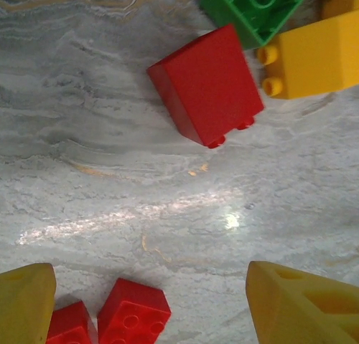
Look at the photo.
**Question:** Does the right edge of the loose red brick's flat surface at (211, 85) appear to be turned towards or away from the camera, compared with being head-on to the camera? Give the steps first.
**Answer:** Normal (right, down, forward): (0.31, 0.28, -0.91)
Result: Away

